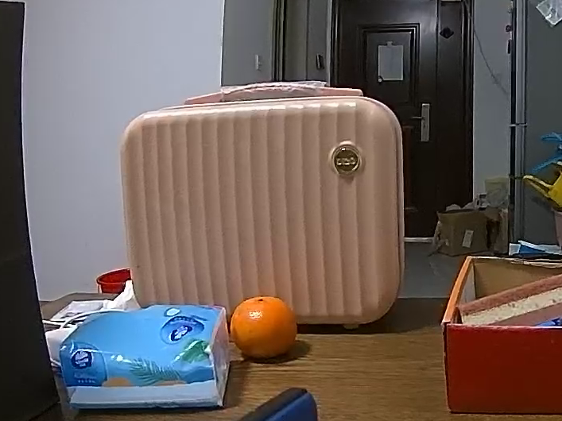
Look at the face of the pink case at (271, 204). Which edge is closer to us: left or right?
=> right
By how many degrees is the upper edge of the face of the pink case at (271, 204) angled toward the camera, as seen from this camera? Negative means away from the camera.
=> 8
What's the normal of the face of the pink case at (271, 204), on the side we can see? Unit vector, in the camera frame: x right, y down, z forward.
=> [-0.25, 0.14, -0.96]
